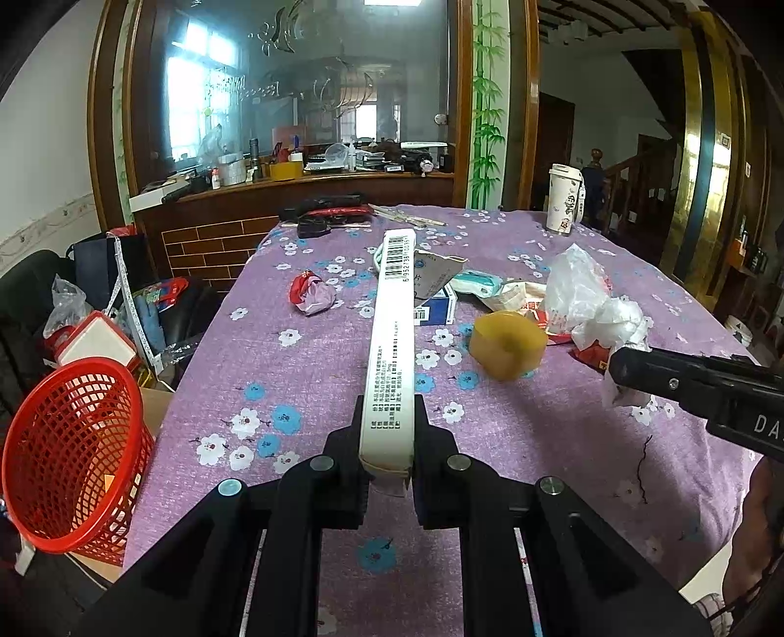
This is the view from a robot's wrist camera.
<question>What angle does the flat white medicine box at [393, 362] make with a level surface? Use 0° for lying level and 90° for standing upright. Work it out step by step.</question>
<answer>Ends: upper [398, 228]; lower [387, 496]
Axis, lower to upper (right, down, forward): x=0.04, y=-0.80, z=0.60
Up: x=0.03, y=-0.83, z=-0.55
Result: 20 degrees</answer>
